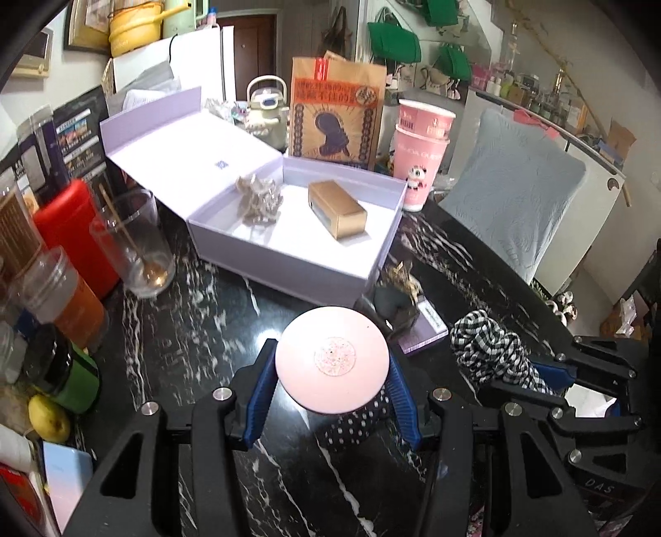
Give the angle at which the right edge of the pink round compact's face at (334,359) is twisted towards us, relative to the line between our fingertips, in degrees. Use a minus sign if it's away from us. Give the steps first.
Normal (right, down, forward): x=0.04, y=-0.59, z=-0.81
Line between the fingertips: x=1.00, y=0.01, z=0.02
Result: -1

